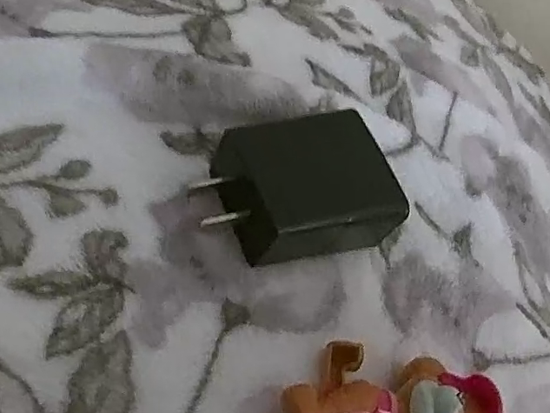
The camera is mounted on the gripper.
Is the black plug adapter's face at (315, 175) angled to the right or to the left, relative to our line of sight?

To the right.

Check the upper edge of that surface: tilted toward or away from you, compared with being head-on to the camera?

Away from me.

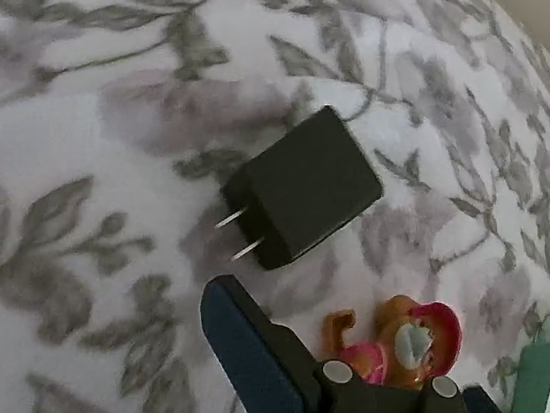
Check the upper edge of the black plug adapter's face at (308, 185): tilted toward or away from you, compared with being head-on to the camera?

Away from me.

